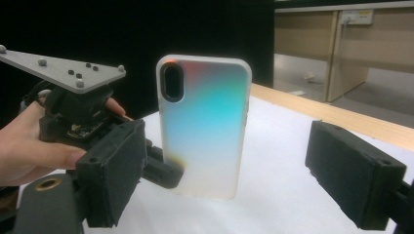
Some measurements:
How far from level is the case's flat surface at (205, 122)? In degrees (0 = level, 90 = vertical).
86°.
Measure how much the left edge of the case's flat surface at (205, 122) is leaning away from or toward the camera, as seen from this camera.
Away from the camera by 6°.
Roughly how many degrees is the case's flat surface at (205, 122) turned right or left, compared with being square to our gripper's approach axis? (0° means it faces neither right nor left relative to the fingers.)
Left by 5°.
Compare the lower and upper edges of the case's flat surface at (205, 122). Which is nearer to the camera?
The upper edge.
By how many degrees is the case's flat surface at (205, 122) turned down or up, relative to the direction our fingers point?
Down by 10°.
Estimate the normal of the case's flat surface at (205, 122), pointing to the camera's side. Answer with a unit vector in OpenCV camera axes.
x=-0.09, y=0.45, z=-0.89
